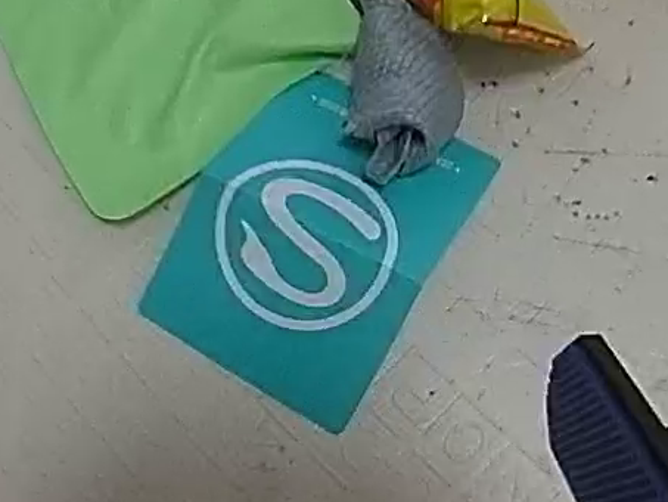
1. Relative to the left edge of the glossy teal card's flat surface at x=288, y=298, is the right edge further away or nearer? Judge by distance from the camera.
nearer
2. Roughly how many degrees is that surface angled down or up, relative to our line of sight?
down by 6°
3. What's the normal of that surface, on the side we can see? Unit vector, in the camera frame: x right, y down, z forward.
x=-0.28, y=0.06, z=-0.96
